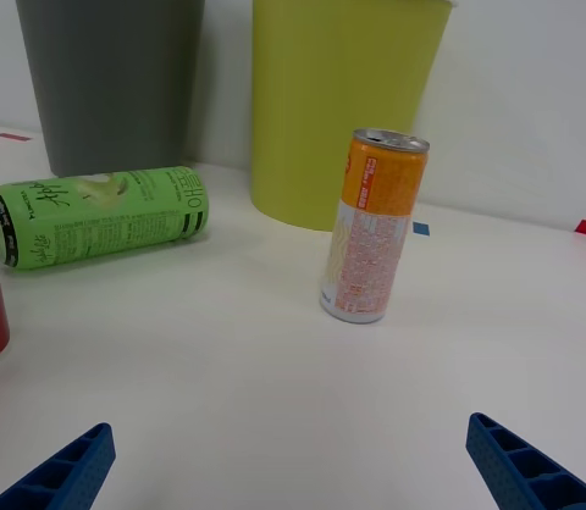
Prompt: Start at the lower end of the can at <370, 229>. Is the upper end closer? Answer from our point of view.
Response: yep

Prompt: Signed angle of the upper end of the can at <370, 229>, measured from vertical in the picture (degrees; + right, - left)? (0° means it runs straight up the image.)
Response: 13

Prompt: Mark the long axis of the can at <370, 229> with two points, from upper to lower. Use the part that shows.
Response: <393, 132> and <348, 321>

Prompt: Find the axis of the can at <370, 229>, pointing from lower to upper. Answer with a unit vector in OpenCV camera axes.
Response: [0.14, -0.89, -0.44]

